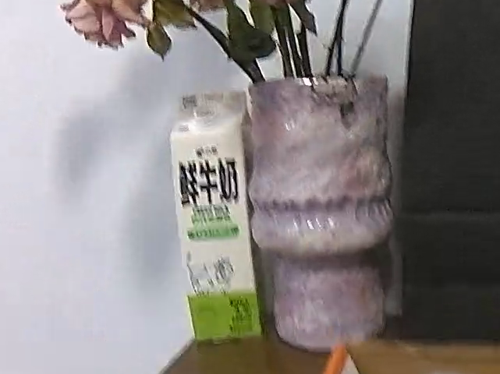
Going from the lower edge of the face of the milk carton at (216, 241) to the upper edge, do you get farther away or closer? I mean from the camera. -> Closer.
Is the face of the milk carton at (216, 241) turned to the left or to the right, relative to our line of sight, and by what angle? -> To the left by 12°.
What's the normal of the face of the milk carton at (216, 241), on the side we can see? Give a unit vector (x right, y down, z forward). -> [-0.15, 0.16, -0.98]
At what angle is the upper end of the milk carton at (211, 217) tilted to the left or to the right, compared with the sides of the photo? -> To the left by 6°.
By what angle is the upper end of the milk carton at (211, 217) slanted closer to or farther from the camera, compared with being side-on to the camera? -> Closer to the camera by 10°.
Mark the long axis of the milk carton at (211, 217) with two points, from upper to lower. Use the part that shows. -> (204, 93) and (229, 341)
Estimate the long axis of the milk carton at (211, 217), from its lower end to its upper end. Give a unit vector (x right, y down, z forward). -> [-0.09, -0.99, -0.13]
